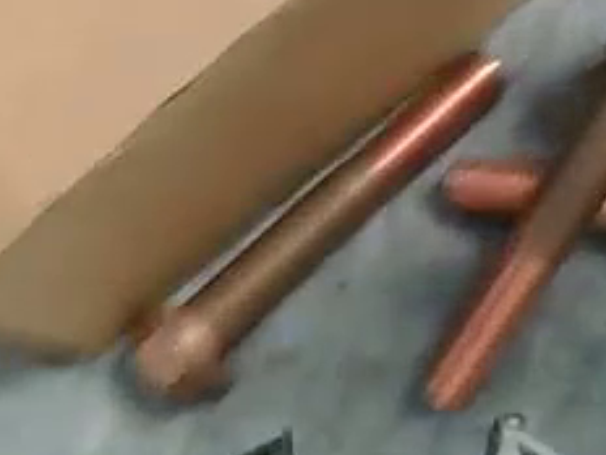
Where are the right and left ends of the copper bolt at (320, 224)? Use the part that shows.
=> (496, 60) and (144, 387)
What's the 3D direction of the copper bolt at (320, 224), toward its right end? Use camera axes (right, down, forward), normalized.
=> (0.73, -0.68, 0.02)
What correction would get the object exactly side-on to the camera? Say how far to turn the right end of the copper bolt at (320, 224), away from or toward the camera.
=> turn it 2 degrees toward the camera
